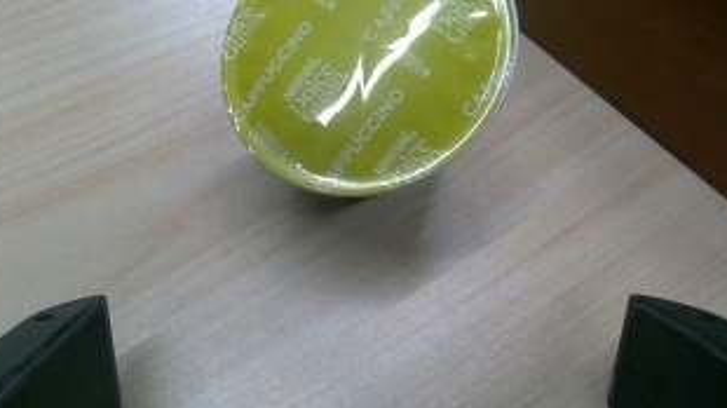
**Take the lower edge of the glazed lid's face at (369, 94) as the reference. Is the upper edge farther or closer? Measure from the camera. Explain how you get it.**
Normal (right, down, forward): (-0.17, -0.16, -0.97)
Result: Farther

